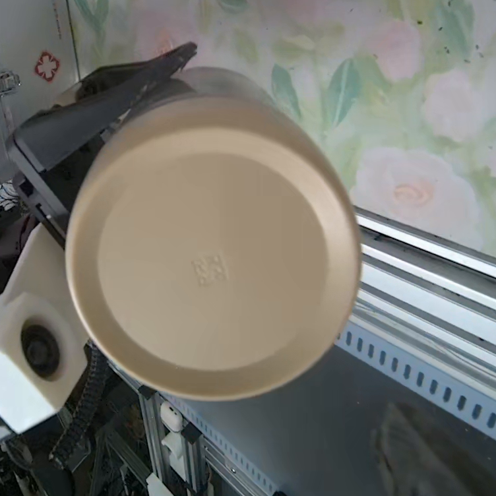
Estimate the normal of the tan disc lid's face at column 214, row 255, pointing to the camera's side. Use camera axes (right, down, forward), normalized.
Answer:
x=0.10, y=0.42, z=-0.90
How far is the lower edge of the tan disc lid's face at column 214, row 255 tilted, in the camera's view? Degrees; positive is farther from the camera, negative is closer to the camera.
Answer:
26
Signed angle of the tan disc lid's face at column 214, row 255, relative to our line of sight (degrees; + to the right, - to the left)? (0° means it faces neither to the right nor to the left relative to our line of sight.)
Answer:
2
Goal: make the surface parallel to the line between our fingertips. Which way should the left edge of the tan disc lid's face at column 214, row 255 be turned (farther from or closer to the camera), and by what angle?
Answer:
Turn it closer to the camera by 3 deg
